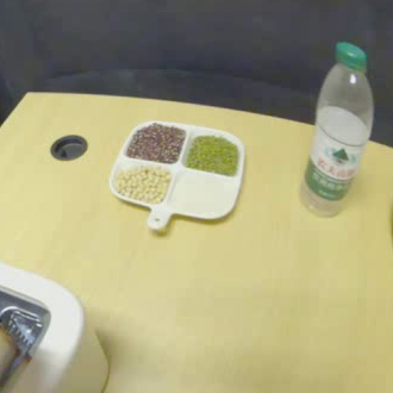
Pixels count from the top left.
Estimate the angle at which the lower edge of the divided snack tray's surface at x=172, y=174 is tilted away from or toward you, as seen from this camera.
Toward by 43 deg.
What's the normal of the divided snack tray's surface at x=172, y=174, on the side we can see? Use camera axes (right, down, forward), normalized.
x=0.05, y=-0.64, z=-0.77
